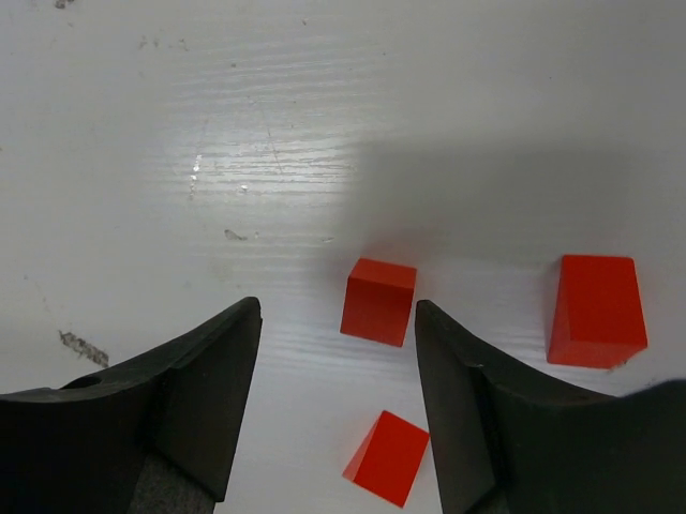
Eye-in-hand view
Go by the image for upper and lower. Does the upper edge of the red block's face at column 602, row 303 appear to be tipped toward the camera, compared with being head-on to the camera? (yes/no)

No

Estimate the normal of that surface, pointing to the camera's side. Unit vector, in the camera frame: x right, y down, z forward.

(-0.18, -0.48, -0.86)

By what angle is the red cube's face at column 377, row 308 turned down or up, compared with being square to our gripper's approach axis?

Up by 35°

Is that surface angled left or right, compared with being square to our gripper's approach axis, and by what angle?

Left by 14°

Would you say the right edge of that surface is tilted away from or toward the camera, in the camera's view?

Toward the camera

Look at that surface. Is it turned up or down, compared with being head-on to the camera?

Down

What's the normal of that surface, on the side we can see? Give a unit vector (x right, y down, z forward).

(-0.22, 0.26, -0.94)

